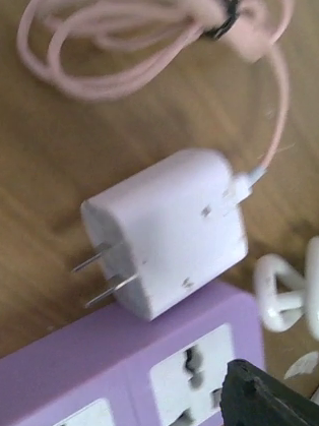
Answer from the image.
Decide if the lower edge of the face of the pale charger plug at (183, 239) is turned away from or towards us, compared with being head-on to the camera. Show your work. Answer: Normal (right, down, forward): (0.58, 0.15, -0.80)
Result: Away from us.
